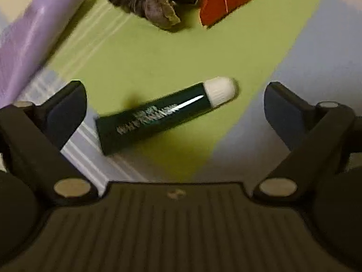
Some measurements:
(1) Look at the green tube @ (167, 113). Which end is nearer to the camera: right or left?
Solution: Right
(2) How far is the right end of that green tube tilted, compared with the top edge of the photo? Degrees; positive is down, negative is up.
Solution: -24
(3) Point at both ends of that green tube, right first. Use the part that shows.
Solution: (236, 81) and (97, 142)
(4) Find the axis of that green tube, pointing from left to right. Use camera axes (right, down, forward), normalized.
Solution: x=0.90, y=-0.39, z=-0.18
